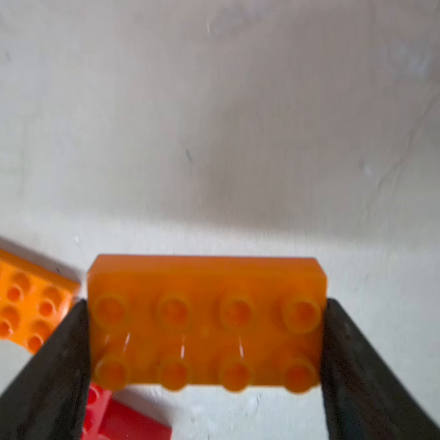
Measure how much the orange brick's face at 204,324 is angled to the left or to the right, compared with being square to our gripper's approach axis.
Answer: left by 3°
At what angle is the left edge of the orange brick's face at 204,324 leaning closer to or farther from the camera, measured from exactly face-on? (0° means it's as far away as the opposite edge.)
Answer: farther by 3°
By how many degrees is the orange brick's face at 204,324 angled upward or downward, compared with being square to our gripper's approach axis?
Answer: up by 25°
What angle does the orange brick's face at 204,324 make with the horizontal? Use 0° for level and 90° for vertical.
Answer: 3°
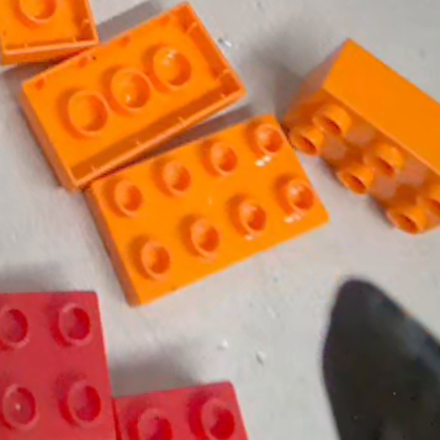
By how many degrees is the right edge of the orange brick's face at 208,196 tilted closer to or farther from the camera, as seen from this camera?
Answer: farther by 21°
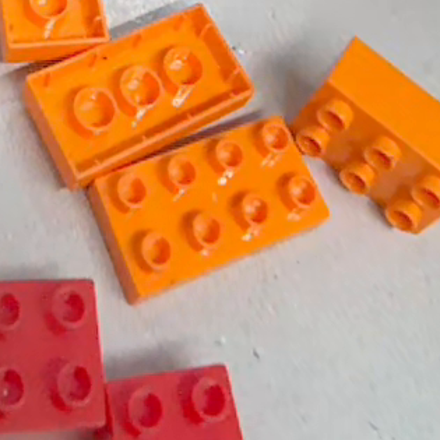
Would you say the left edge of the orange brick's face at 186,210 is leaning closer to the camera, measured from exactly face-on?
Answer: yes
